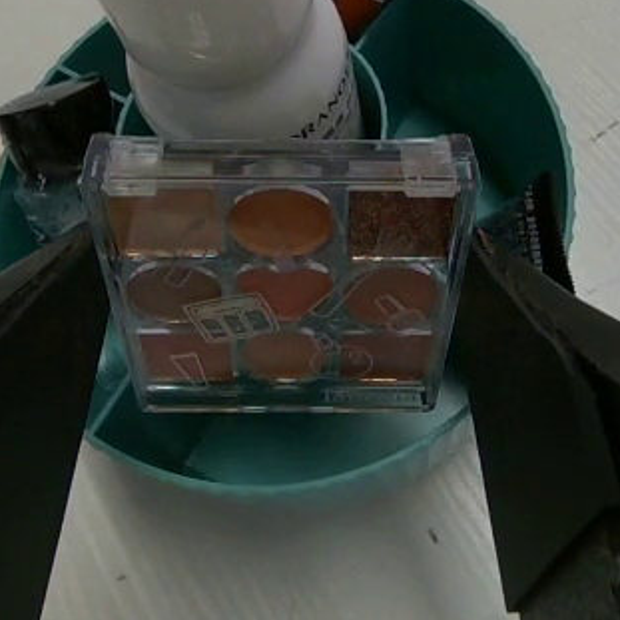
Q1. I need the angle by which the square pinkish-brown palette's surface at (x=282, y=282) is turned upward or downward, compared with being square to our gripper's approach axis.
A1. upward by 12°

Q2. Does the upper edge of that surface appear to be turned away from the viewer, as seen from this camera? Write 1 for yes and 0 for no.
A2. 0

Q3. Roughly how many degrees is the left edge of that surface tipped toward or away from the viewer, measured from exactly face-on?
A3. away from the viewer by 2°

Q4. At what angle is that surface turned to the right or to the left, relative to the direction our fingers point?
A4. to the right by 1°

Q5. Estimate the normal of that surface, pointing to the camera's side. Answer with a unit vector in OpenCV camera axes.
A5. [0.00, 0.76, -0.65]

